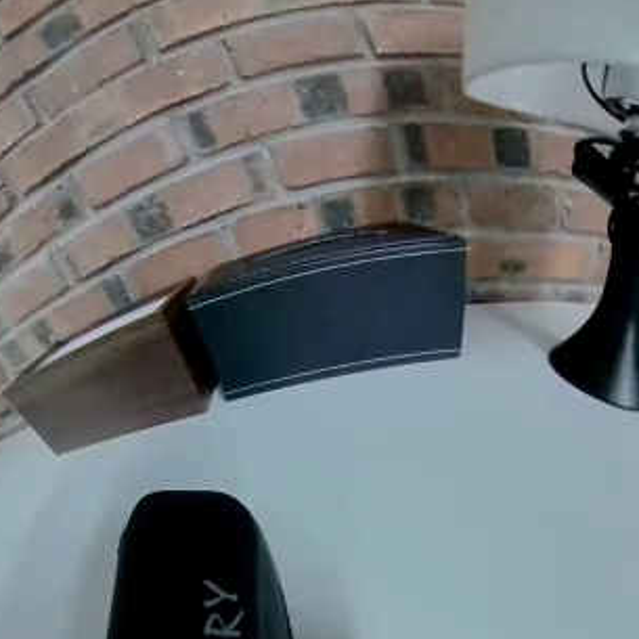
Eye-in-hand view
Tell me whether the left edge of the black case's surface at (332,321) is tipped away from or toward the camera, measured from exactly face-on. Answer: Toward
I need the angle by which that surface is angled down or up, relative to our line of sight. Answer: 20 deg down
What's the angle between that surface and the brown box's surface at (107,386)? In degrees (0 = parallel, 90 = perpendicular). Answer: 2 deg
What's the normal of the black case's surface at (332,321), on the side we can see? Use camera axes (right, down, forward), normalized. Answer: x=0.13, y=0.33, z=-0.93
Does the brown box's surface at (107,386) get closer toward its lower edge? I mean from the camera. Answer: No
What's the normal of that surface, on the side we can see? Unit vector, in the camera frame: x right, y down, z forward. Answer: x=0.11, y=0.30, z=-0.95
